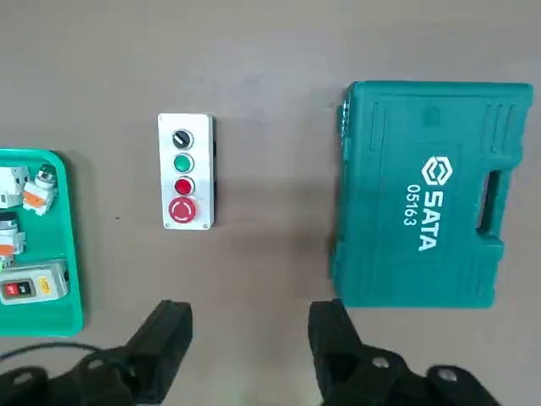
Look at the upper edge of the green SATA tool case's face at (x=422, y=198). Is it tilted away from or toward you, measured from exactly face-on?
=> Toward.
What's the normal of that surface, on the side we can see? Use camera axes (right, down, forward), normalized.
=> x=-0.01, y=0.24, z=-0.97
